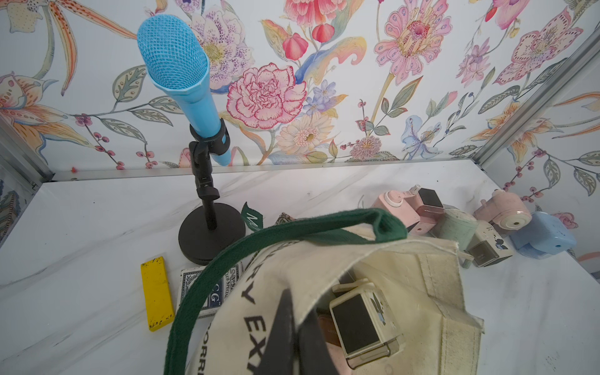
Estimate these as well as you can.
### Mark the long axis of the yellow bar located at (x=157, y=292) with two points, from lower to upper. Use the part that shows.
(x=162, y=327) and (x=152, y=259)

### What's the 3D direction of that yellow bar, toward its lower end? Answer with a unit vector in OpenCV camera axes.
(0.50, 0.72, -0.49)

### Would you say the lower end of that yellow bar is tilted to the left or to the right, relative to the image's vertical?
right

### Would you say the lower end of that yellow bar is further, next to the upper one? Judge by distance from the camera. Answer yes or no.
no

